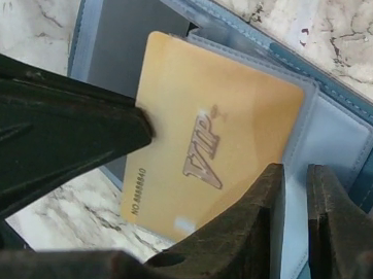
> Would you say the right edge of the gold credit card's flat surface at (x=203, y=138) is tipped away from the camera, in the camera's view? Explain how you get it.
Normal (right, down, forward): (-0.51, 0.32, -0.80)
Result: No
